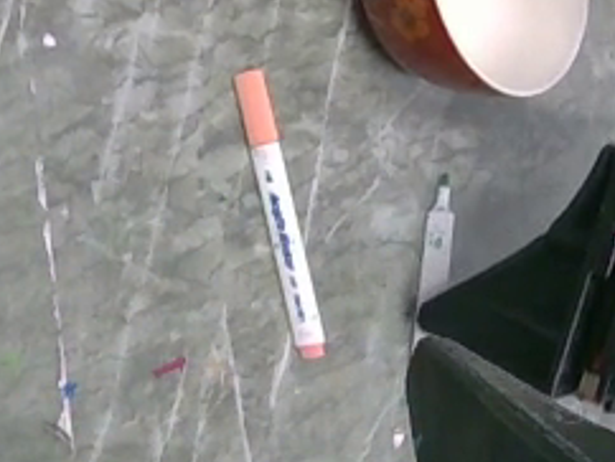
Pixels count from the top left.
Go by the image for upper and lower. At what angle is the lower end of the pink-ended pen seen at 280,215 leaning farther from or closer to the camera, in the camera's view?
8° farther from the camera
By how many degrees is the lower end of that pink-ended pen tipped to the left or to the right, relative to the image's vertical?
13° to the right
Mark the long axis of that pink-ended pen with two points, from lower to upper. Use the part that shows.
313,358 and 247,72
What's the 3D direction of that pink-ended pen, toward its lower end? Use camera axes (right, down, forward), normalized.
[0.22, 0.96, 0.16]
